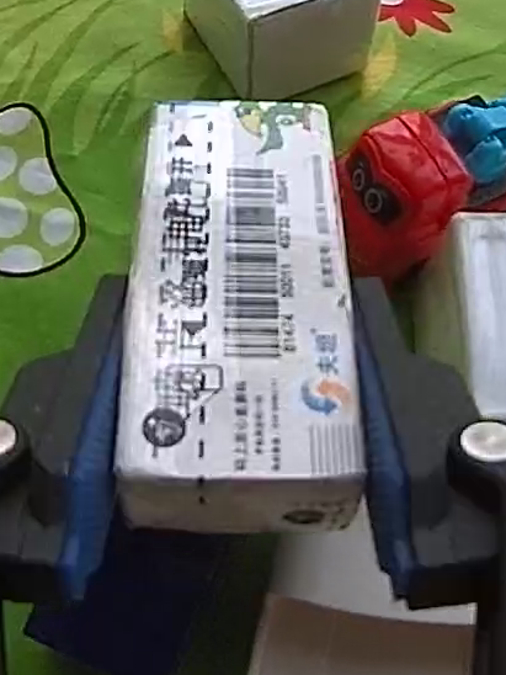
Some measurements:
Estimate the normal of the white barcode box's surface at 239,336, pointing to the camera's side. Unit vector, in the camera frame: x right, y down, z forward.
[0.01, -0.52, -0.86]
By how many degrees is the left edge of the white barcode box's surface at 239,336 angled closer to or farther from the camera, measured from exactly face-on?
0°.
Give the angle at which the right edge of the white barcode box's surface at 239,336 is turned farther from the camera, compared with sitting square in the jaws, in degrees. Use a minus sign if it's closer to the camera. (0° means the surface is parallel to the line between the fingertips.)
0
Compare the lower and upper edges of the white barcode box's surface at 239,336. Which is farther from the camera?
The upper edge.
